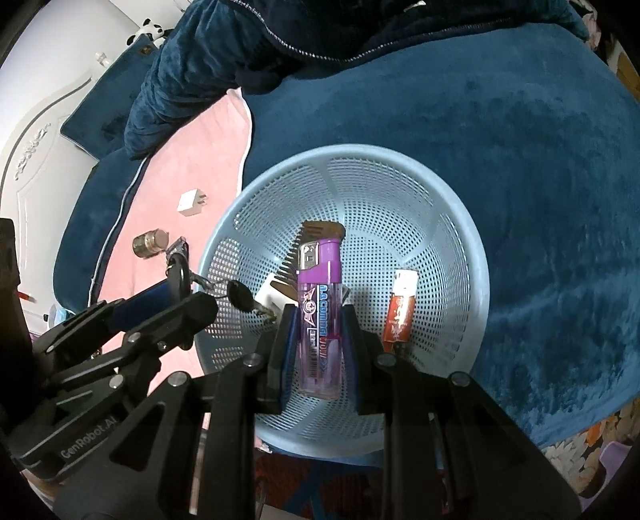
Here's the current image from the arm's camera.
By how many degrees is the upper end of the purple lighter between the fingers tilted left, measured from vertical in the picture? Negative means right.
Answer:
-1
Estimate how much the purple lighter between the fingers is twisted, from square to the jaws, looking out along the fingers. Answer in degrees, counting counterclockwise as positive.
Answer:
-1
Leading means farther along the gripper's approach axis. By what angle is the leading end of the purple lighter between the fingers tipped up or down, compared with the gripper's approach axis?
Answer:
65 deg up
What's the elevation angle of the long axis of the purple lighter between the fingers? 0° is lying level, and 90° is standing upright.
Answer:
10 deg
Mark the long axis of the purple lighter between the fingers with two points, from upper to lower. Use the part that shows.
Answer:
(320, 238) and (318, 398)
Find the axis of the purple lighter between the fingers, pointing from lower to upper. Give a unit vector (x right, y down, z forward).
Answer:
(0.01, -0.99, 0.16)
